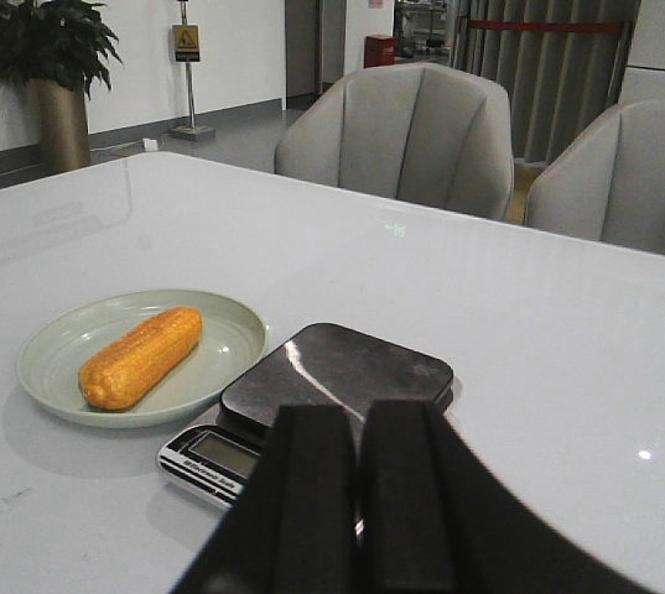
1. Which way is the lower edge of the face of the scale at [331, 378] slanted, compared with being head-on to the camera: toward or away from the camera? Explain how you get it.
Normal (right, down, forward): x=0.02, y=-0.89, z=-0.46
Result: toward the camera
